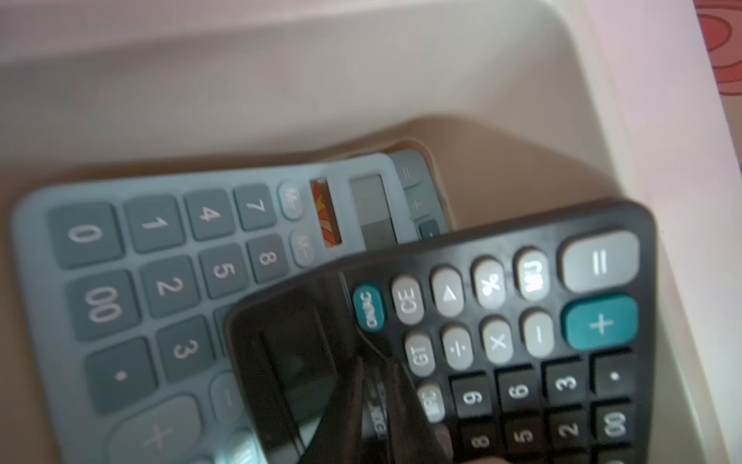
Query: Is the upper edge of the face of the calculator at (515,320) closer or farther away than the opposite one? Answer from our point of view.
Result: Closer
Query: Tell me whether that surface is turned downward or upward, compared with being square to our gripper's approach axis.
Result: Up
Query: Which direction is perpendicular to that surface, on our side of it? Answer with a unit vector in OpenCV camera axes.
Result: [-0.05, 0.19, -0.98]
